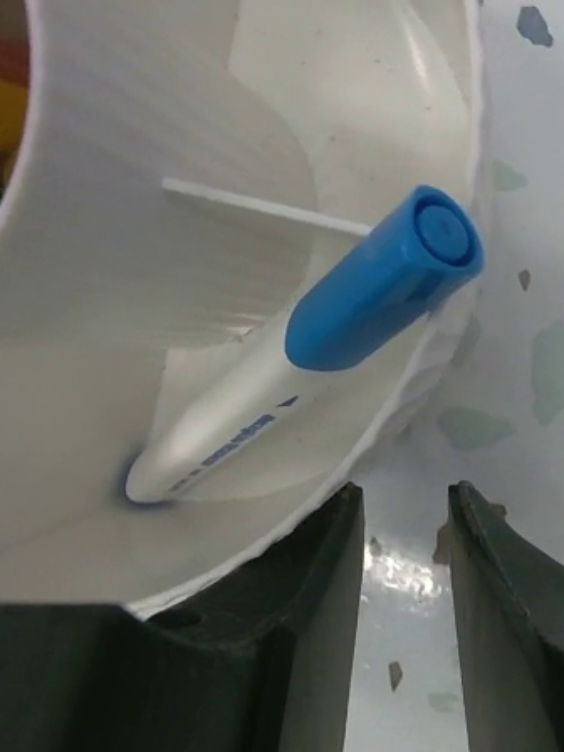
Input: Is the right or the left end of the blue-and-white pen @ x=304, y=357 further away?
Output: Left
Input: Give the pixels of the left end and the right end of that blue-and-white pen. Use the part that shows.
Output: x=133, y=503 and x=469, y=218
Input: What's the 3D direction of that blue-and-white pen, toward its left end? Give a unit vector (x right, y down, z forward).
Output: x=-0.45, y=0.39, z=0.80
